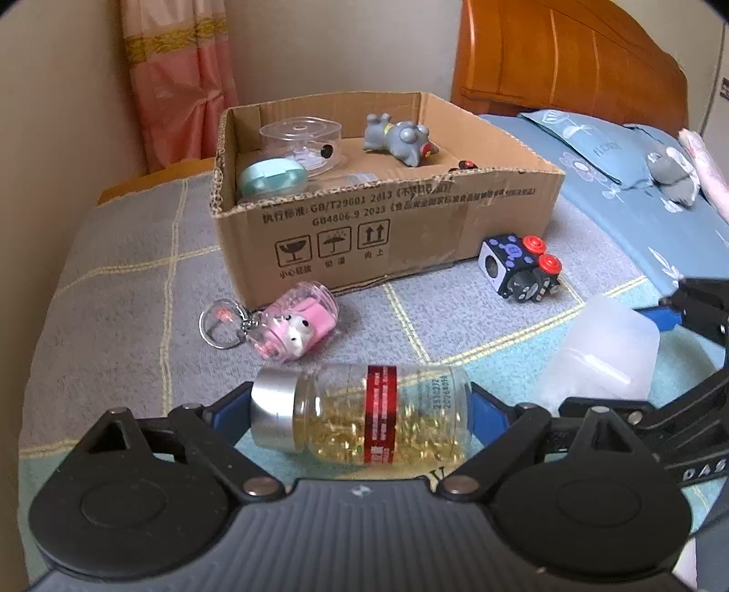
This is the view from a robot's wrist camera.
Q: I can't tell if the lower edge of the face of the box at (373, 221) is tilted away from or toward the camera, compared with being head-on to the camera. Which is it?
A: away
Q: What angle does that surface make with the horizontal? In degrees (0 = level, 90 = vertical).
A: 89°
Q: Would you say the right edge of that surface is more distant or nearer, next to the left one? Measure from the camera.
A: more distant
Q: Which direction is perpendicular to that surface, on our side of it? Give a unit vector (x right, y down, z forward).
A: [0.35, 0.69, -0.63]
